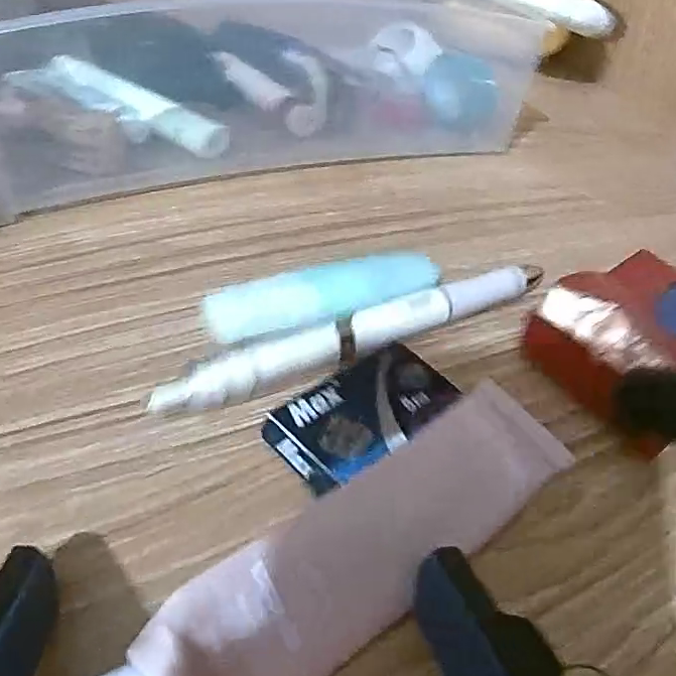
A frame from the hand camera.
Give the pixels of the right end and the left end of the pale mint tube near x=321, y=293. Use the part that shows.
x=437, y=263 and x=205, y=325

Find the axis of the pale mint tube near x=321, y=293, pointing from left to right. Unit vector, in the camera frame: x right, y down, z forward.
(0.83, -0.26, 0.50)

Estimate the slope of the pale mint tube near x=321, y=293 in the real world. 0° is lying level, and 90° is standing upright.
0°

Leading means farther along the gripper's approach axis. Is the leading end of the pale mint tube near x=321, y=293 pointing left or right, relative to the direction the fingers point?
Right

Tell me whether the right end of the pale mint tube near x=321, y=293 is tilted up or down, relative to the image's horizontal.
Up

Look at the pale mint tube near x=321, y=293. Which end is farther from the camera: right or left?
Right

